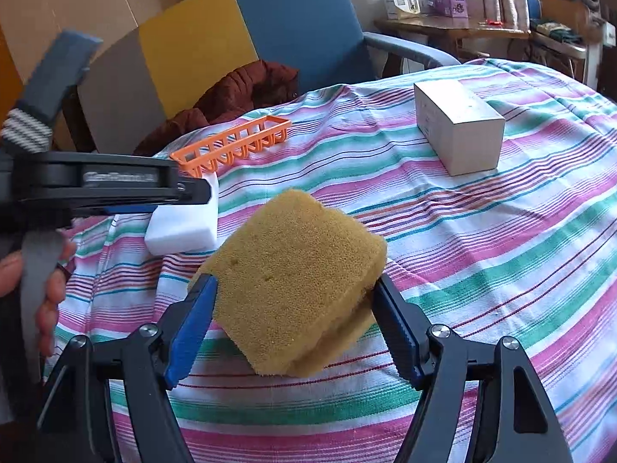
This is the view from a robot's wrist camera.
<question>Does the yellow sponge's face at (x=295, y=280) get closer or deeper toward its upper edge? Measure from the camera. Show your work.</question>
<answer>Normal (right, down, forward): (-0.26, -0.43, -0.86)
Result: deeper</answer>
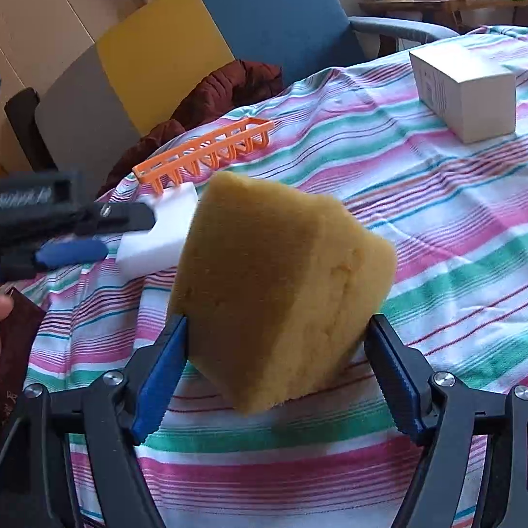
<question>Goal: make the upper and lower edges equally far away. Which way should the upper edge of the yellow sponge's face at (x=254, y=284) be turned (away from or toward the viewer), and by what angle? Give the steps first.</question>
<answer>Normal (right, down, forward): (-0.57, 0.00, -0.82)
Result: turn it 4 degrees away from the viewer</answer>
